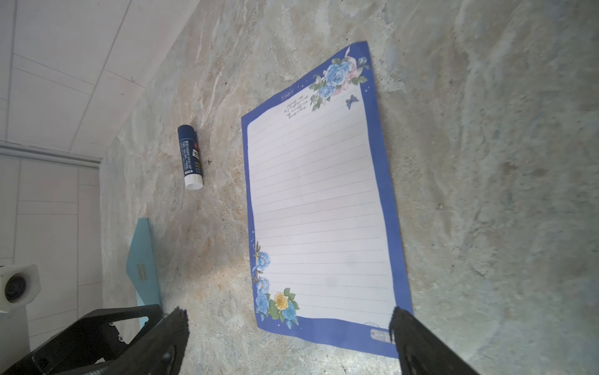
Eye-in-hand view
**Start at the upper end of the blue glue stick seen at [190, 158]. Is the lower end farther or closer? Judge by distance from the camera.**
Closer

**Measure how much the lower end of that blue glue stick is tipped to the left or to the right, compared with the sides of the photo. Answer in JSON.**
{"direction": "right", "degrees": 8}

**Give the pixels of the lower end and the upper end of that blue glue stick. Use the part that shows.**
[194, 190] and [185, 124]

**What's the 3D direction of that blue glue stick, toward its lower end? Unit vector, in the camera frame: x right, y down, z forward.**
[0.26, 0.92, -0.29]

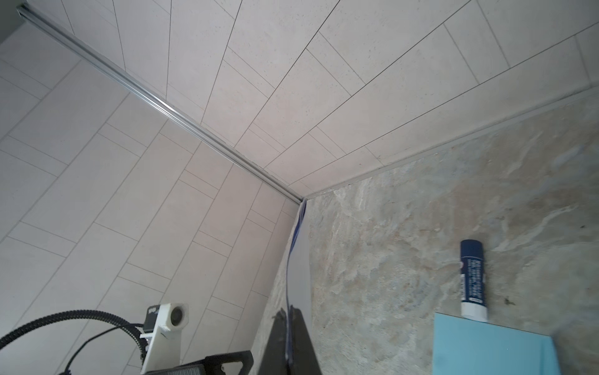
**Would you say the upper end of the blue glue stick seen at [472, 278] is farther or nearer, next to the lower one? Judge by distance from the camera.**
Farther

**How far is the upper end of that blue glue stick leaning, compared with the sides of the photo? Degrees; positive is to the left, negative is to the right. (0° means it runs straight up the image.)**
2

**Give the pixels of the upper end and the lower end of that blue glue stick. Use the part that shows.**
[470, 239] and [474, 320]

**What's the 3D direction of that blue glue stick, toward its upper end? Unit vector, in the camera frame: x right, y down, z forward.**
[0.30, -0.82, 0.49]

